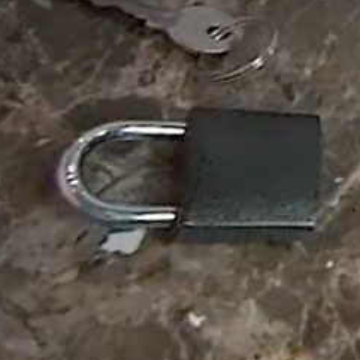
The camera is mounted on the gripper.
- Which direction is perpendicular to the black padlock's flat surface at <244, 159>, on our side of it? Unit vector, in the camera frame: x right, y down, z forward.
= x=0.16, y=-0.47, z=-0.87
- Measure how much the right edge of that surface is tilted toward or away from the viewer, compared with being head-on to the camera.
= 12° away from the viewer
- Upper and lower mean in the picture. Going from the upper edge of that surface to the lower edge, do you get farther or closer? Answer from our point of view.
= closer
